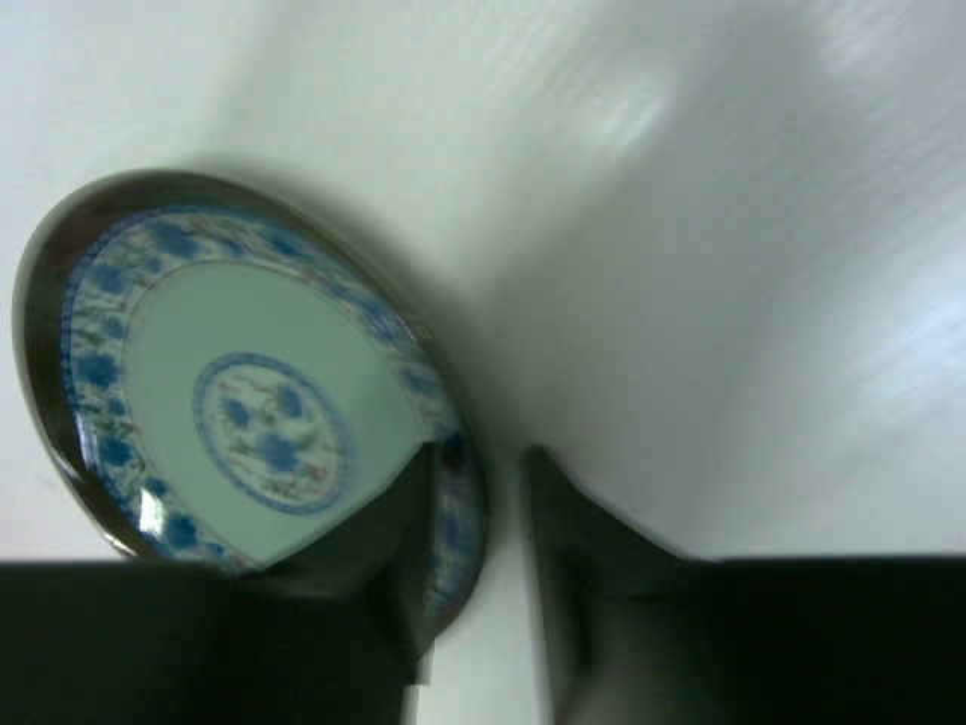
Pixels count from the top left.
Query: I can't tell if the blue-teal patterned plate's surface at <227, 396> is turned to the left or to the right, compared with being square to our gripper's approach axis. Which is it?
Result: left
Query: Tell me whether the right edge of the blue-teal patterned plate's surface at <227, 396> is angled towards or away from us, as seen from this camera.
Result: towards
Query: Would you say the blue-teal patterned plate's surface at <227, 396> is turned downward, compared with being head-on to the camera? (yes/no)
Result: yes
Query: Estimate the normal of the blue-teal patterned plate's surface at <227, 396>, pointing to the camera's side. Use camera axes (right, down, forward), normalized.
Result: (-0.29, 0.39, -0.88)
